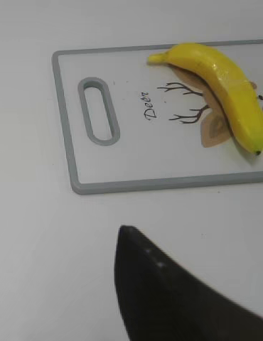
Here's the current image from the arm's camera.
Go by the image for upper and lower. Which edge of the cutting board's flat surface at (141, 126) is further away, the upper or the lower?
The upper edge.
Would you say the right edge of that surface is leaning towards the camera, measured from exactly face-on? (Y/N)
N
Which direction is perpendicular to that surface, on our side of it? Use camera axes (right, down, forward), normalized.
(0.21, -0.52, -0.83)
